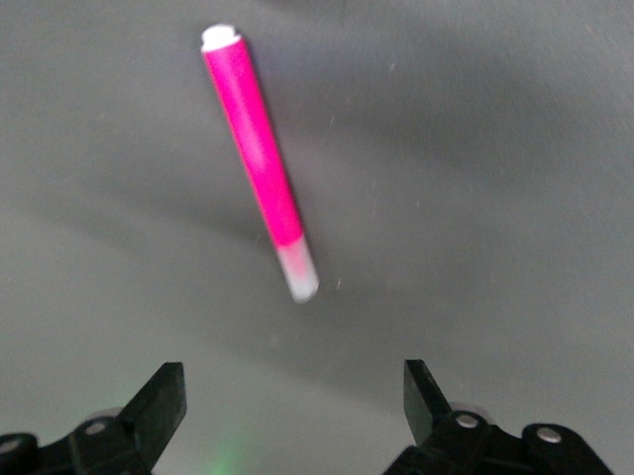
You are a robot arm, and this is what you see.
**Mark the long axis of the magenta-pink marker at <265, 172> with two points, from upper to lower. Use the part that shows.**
<215, 24> and <309, 300>

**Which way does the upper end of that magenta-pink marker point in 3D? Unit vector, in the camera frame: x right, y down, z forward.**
(-0.23, -0.80, -0.56)

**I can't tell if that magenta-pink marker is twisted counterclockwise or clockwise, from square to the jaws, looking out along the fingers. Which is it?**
counterclockwise

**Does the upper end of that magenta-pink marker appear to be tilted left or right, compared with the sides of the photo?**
left

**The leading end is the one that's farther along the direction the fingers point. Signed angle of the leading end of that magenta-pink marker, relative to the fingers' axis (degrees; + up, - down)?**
-59

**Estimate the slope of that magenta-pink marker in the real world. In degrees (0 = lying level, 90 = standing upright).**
2°

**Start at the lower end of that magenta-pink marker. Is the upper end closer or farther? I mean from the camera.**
closer

